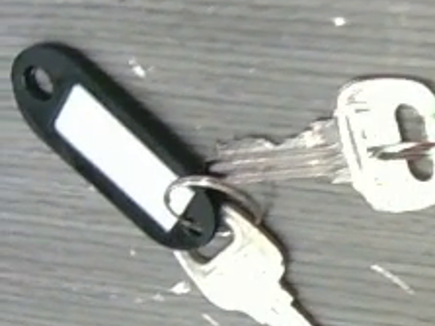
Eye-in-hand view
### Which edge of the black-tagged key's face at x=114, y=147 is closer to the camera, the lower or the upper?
upper

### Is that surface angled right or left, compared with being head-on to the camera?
left

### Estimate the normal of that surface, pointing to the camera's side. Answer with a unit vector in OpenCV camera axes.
[-0.62, 0.32, -0.71]

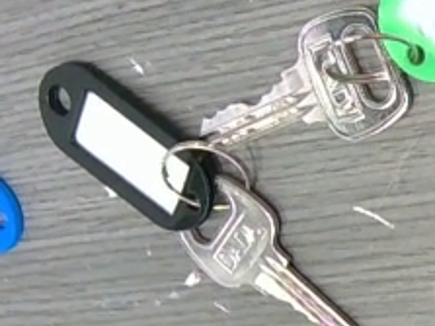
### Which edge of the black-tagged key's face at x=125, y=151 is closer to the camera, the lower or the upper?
upper

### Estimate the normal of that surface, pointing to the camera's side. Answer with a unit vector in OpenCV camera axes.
[-0.67, 0.19, -0.72]

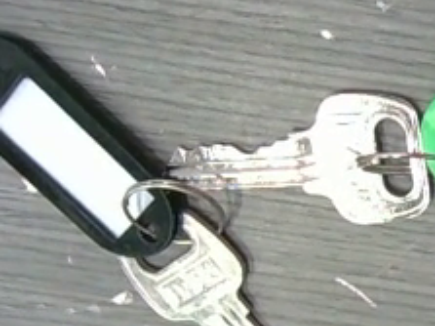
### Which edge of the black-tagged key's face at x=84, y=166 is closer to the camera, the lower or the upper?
upper

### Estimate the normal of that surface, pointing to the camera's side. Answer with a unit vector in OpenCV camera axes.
[-0.51, 0.26, -0.82]

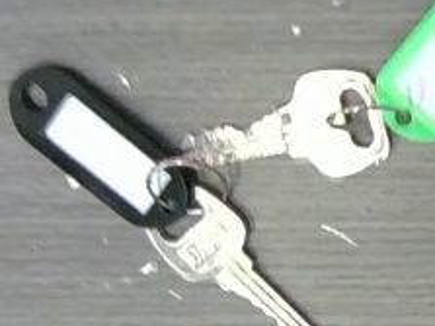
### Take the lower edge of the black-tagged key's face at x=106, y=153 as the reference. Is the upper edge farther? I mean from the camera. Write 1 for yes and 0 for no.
0

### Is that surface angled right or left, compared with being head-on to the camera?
left

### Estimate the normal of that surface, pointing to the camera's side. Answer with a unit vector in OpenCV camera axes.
[-0.50, 0.24, -0.83]

